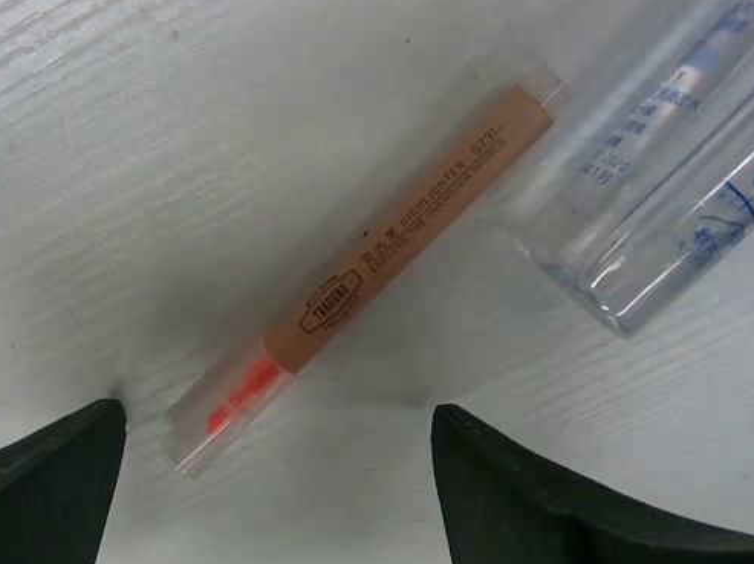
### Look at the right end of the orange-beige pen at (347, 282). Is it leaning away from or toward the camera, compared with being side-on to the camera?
toward

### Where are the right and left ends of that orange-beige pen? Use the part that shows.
(547, 83) and (168, 461)

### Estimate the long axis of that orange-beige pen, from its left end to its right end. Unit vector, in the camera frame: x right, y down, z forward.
(0.71, -0.69, -0.14)

